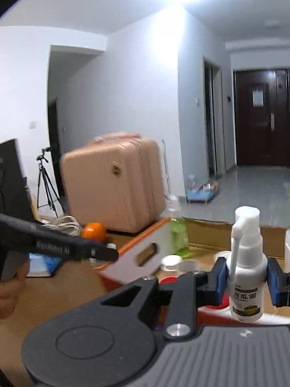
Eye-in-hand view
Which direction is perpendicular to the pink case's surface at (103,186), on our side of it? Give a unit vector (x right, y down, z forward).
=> [-0.56, 0.30, -0.77]
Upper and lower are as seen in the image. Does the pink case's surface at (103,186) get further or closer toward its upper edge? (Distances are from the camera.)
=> Closer
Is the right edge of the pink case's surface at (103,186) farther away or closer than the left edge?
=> Closer
